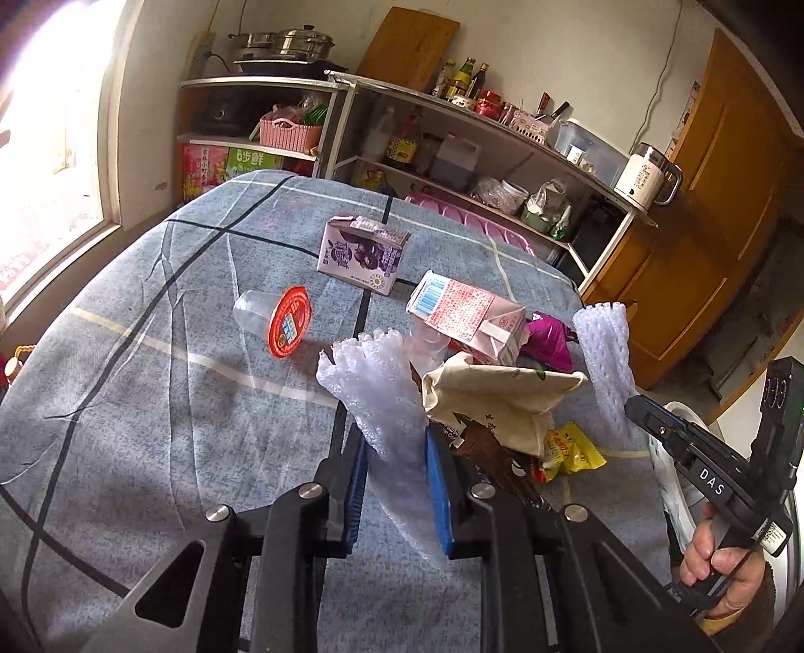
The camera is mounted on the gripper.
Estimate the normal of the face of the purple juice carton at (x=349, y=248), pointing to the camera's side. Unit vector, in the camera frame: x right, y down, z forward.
[-0.06, 0.57, -0.82]

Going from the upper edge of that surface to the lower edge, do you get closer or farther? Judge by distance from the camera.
farther

